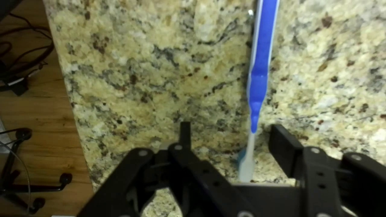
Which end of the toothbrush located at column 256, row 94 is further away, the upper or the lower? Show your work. Ends: upper column 266, row 0; lower column 246, row 182
Axis, lower to upper (right, down, forward): (-0.03, -0.88, -0.47)
Result: Lower
